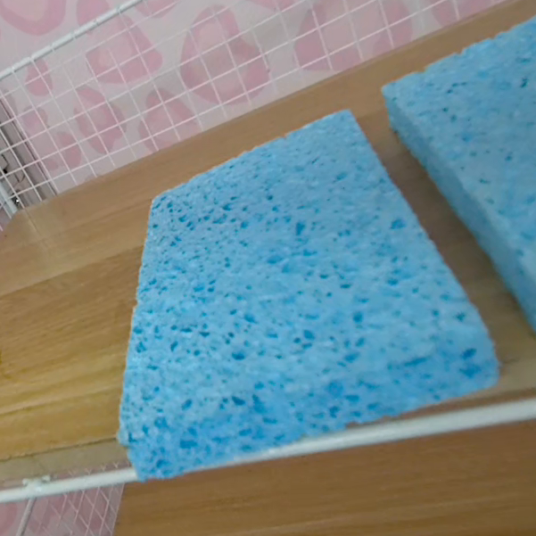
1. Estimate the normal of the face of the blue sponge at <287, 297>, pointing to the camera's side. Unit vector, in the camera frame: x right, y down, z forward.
[-0.33, -0.78, -0.54]
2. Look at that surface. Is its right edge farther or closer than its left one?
Closer
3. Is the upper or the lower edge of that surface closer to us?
Lower
